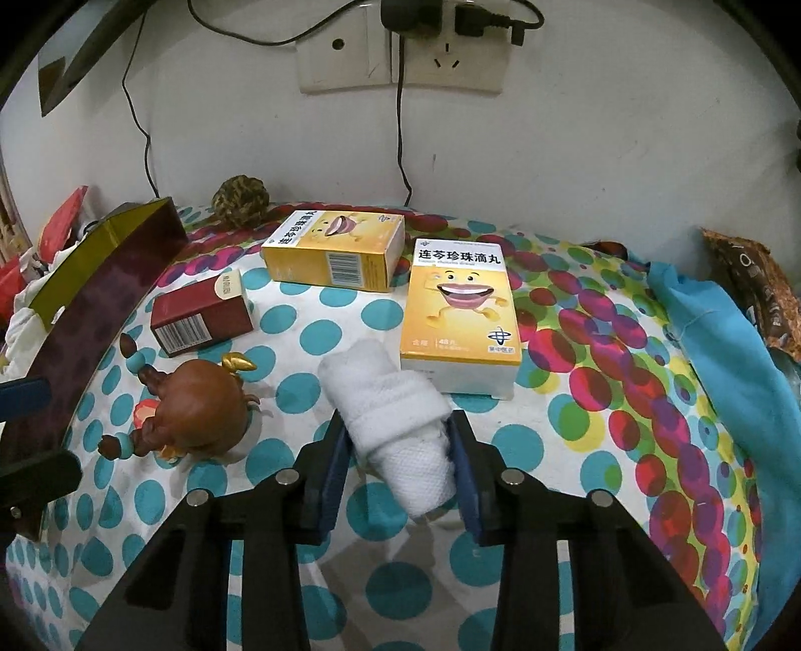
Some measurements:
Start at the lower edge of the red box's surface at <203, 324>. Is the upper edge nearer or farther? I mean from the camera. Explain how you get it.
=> Normal (right, down, forward): [0.46, 0.63, -0.63]
Result: nearer
